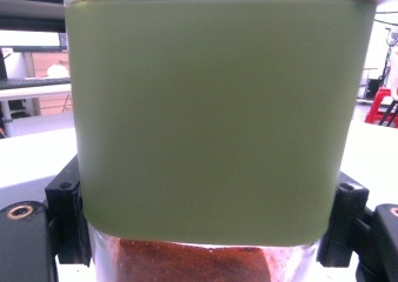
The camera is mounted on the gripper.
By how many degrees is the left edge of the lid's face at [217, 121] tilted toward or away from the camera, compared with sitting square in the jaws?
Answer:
4° away.
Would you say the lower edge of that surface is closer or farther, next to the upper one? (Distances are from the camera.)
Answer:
Farther.
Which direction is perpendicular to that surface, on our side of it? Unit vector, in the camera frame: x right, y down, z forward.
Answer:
x=0.04, y=0.29, z=-0.95
